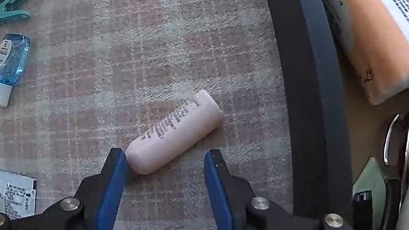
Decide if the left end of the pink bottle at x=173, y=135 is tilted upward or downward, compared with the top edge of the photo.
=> Downward
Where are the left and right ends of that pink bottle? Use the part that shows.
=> x=129, y=164 and x=217, y=104
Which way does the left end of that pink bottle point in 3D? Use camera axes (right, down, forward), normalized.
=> [-0.81, 0.58, -0.02]
